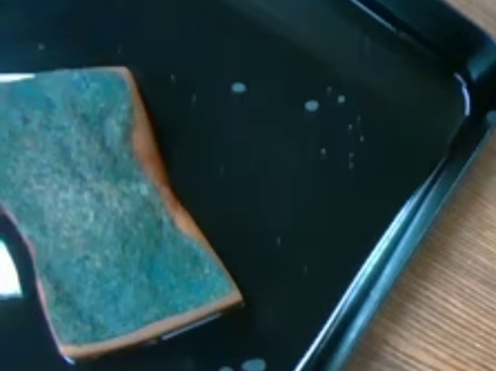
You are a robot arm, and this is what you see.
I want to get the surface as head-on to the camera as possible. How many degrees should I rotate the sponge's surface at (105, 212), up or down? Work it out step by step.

Normal (right, down, forward): (0.00, -0.18, -0.98)
Result: Turn it 8° down.

